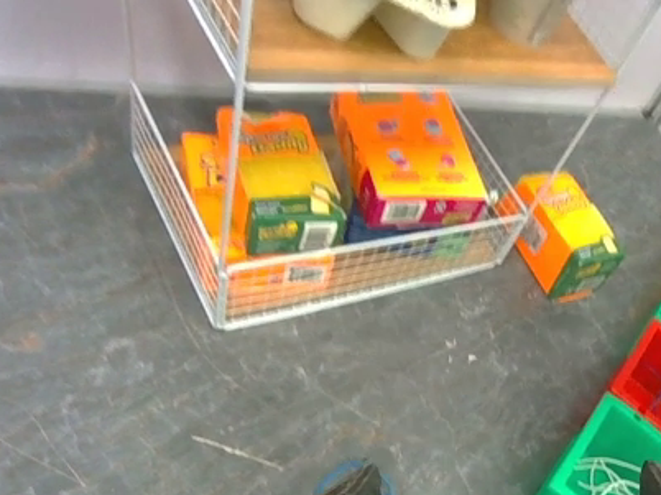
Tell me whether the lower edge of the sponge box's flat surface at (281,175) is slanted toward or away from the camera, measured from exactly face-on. Toward.
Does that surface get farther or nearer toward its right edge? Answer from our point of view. Farther.
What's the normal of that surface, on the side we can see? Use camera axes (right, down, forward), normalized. (0.17, -0.66, -0.73)
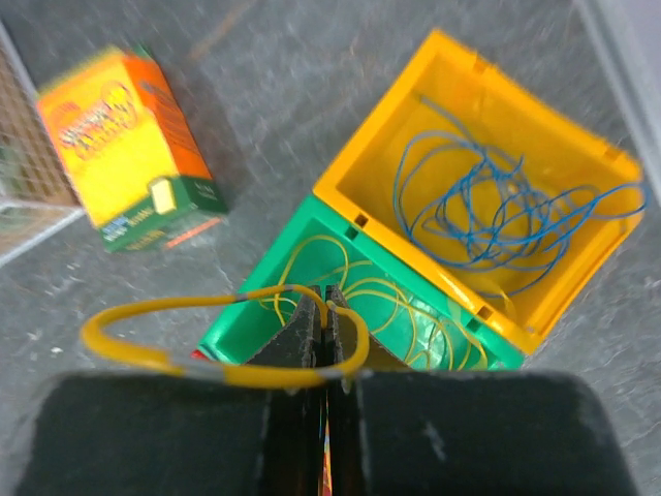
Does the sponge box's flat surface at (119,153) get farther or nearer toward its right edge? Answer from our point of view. Nearer.
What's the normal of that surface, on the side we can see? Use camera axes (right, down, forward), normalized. (-0.11, 0.01, -0.99)
